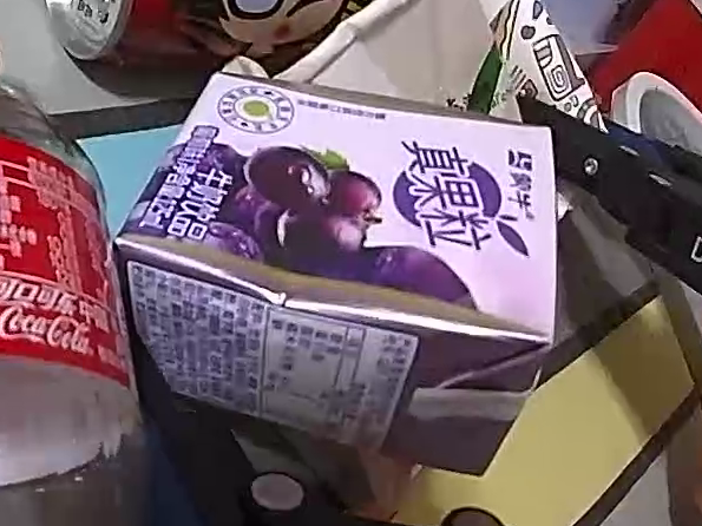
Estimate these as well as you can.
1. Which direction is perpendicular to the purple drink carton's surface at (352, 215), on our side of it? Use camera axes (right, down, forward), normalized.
[0.15, -0.61, -0.78]
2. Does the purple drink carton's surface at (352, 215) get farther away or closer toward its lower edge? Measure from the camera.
closer
